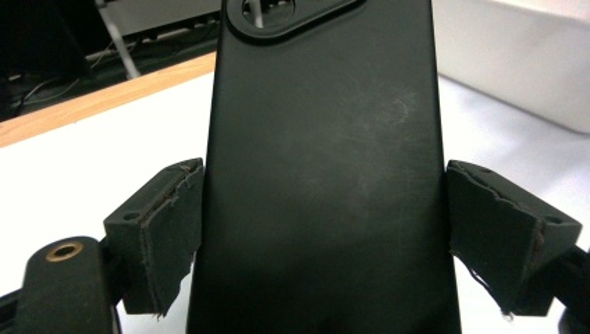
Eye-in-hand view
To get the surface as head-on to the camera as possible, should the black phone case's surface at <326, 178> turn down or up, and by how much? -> Turn it down by 5 degrees
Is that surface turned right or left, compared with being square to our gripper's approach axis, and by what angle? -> Left by 2 degrees
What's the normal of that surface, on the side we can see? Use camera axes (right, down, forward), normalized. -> x=-0.03, y=-0.13, z=-0.99
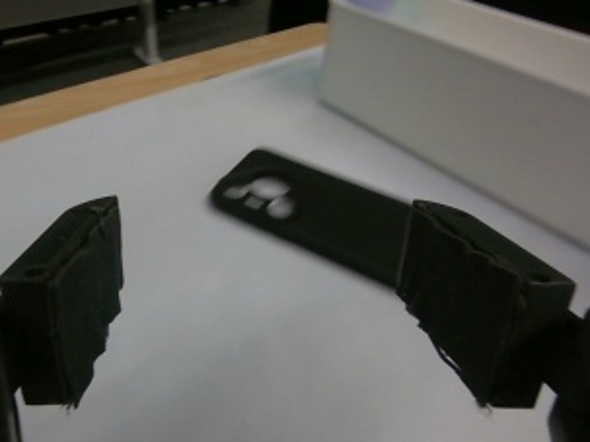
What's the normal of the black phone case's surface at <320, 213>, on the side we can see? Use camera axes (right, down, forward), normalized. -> x=0.16, y=-0.70, z=-0.70
